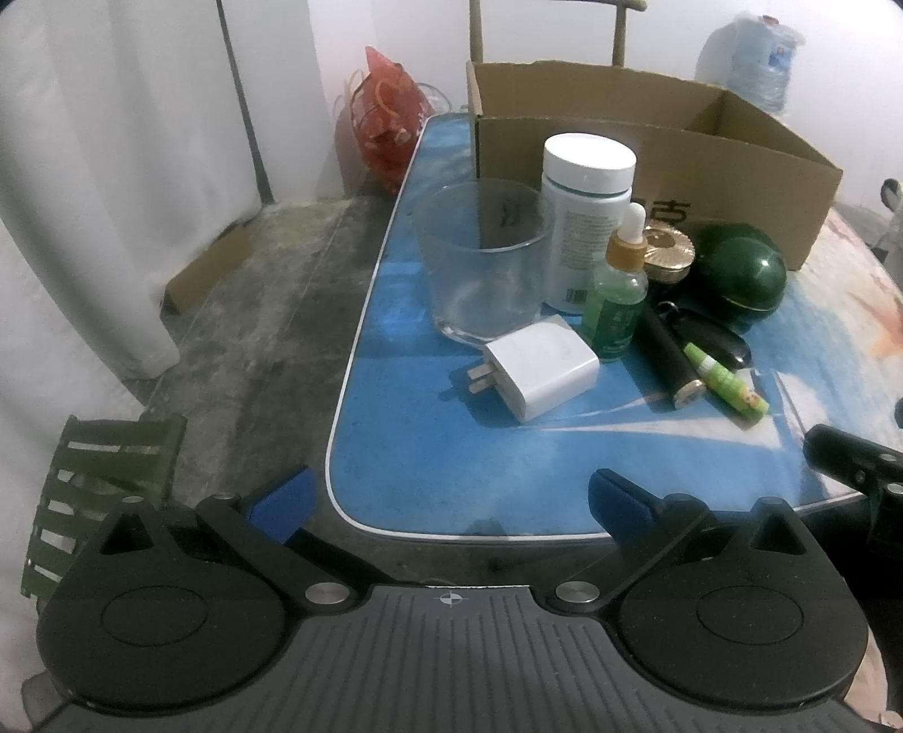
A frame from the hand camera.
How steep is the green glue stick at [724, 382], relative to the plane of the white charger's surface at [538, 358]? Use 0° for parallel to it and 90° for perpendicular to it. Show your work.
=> Ends: right [763, 418]; left [683, 348]
Axis, left to right (right, down, forward): [0.63, 0.61, -0.48]
Other normal: [-0.04, -0.60, -0.80]
Result: 1°
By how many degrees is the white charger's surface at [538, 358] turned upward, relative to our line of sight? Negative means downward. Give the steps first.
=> Normal (right, down, forward): [-0.04, -0.60, -0.80]
Result: 38
